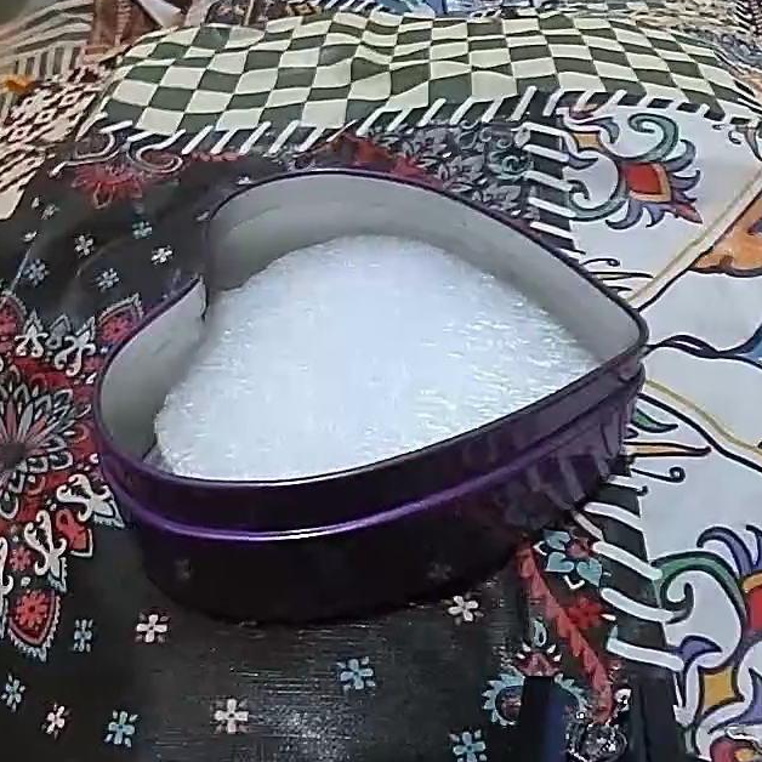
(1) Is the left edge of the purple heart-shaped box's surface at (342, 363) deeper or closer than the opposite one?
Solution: deeper
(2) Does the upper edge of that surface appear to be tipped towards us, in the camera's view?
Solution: no
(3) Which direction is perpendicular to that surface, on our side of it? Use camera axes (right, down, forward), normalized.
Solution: [-0.08, -0.75, -0.66]
